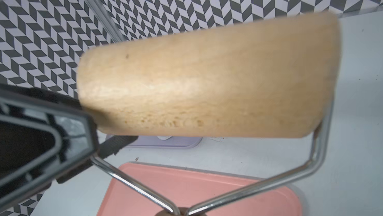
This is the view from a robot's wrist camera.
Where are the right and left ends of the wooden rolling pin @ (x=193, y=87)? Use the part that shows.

(x=337, y=73) and (x=79, y=98)

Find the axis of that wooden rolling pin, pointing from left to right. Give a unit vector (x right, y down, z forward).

x=0.99, y=-0.04, z=-0.16

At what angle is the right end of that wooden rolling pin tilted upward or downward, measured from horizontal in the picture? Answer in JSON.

{"direction": "up", "degrees": 6}

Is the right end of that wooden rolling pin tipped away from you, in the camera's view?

no

